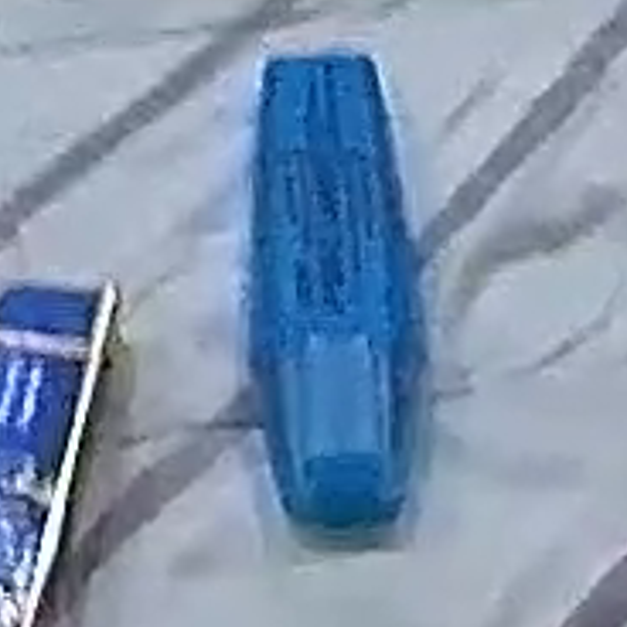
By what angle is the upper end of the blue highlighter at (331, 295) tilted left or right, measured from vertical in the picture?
left by 4°
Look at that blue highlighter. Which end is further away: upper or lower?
the upper end
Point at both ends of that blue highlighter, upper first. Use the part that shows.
(315, 53) and (346, 534)
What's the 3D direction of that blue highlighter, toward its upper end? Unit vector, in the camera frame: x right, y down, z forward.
(-0.05, -0.76, 0.65)
